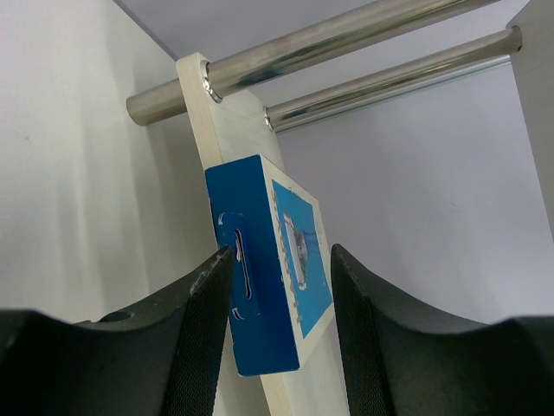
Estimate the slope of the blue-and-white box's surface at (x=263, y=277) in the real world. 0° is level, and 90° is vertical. 83°
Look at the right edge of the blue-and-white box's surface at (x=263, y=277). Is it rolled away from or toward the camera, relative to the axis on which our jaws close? toward
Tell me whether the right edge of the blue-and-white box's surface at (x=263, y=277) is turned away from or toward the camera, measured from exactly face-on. toward
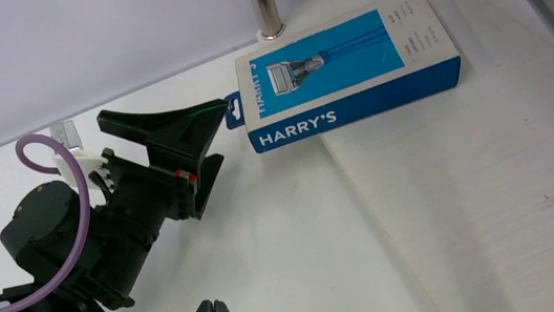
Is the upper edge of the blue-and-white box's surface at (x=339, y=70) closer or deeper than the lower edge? deeper
